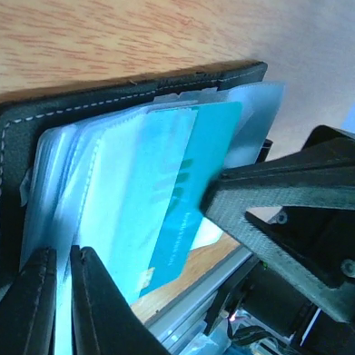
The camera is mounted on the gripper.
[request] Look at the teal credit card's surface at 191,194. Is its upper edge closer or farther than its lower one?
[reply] Closer
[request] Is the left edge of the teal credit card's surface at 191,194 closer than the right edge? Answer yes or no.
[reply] Yes
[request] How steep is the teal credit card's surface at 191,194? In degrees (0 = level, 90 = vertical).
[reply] 7 degrees
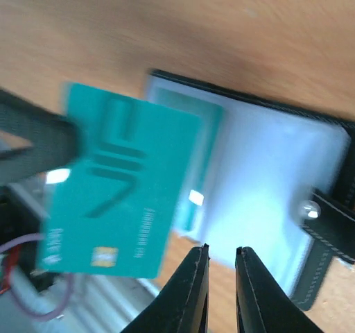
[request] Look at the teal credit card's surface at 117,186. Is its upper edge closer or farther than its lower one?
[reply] Closer
